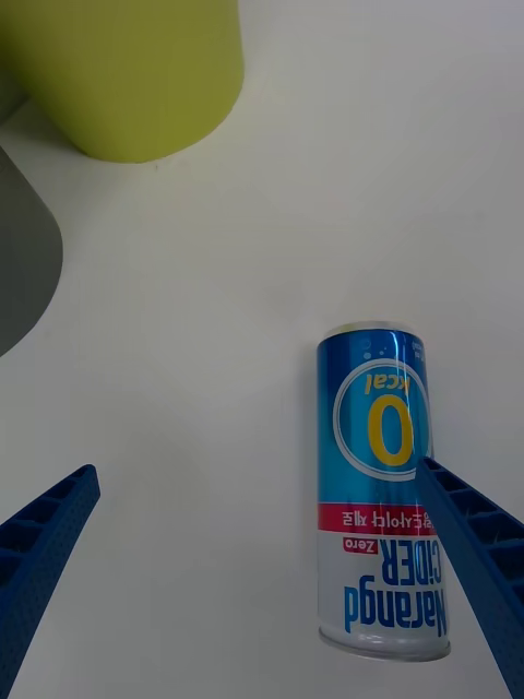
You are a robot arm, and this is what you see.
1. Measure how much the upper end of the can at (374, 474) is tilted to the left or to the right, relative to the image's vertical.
1° to the left
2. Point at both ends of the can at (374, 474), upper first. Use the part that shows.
(372, 322) and (376, 657)
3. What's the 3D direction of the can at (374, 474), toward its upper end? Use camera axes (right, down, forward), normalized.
[0.07, -0.94, 0.33]
